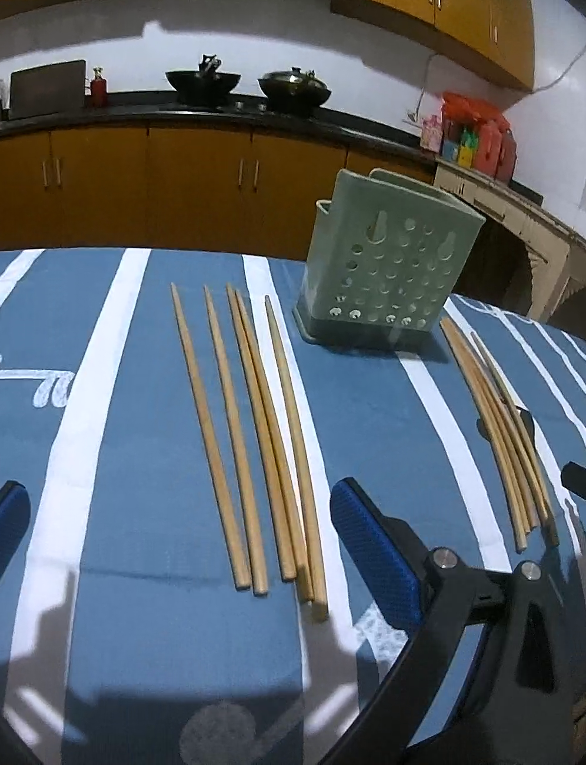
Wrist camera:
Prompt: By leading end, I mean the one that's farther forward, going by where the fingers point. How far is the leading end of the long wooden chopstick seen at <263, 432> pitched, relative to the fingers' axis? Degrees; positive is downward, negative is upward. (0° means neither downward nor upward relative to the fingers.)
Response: -30

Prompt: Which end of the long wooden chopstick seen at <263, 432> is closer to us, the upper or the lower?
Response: lower

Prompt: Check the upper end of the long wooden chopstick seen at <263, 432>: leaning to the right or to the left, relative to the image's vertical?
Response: left

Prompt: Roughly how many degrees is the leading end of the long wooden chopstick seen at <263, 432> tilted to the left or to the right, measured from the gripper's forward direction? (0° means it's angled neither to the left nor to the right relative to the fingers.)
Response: 1° left

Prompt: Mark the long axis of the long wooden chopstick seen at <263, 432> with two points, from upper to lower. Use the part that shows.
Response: <228, 284> and <288, 581>

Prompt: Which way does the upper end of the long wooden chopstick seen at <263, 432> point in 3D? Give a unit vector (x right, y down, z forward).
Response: (-0.23, -0.71, 0.67)

